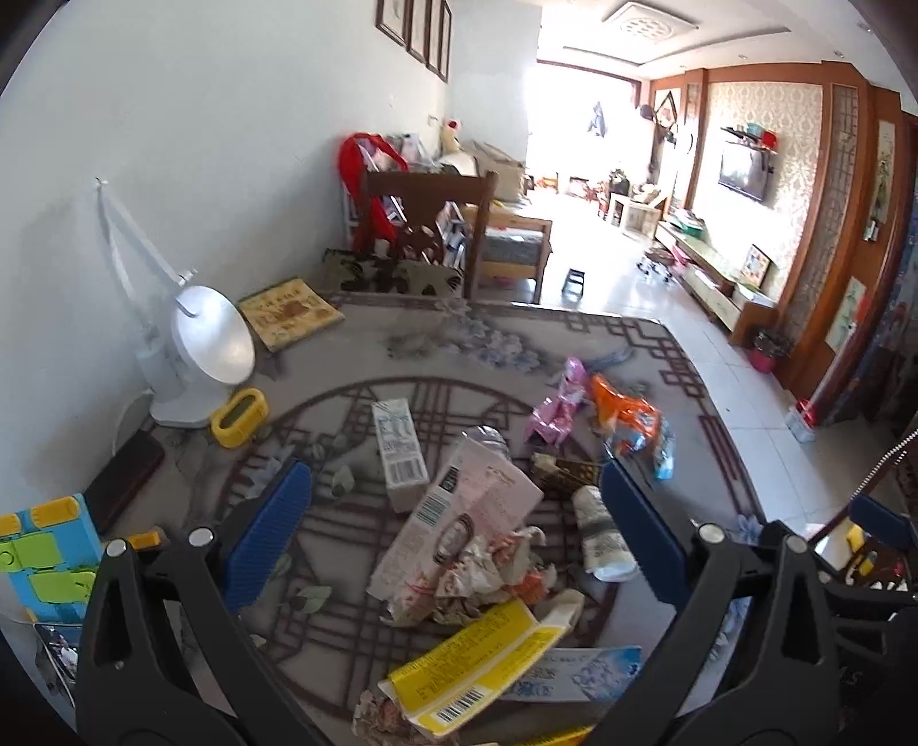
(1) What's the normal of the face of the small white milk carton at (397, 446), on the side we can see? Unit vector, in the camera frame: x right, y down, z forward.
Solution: [-0.02, -0.75, -0.66]
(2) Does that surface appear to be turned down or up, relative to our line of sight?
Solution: Up.
